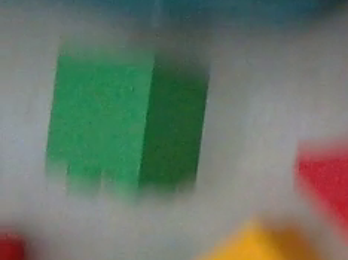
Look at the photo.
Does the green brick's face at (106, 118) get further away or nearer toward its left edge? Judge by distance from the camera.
further away
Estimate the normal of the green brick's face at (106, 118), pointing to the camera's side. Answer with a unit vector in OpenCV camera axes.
[-0.53, -0.10, -0.84]
